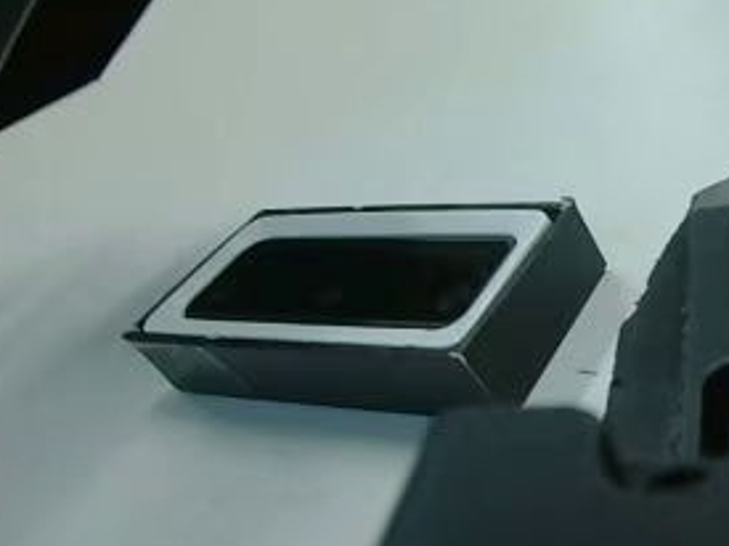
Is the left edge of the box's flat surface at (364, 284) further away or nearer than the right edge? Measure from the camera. Further away
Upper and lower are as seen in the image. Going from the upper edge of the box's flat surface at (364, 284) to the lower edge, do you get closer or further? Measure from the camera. Closer
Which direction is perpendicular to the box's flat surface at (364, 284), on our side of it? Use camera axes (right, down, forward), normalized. (-0.52, -0.71, -0.48)
